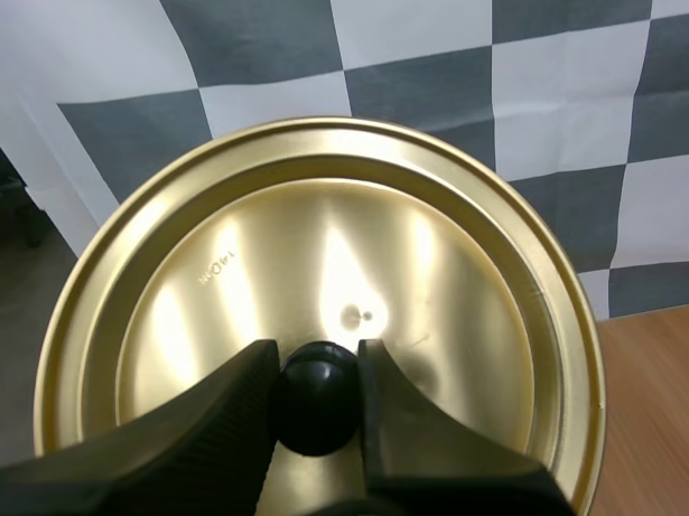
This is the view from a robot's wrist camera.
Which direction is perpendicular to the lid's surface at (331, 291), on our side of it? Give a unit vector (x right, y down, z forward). x=-0.03, y=-0.13, z=-0.99
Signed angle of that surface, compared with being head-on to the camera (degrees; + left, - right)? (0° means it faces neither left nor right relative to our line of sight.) 4
